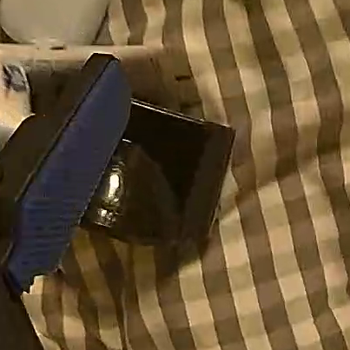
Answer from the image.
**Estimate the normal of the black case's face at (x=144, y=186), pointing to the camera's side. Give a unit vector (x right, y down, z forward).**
x=-0.01, y=-0.10, z=-1.00

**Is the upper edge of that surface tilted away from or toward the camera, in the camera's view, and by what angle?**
Away from the camera by 4°

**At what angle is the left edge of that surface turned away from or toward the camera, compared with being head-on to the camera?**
Away from the camera by 4°

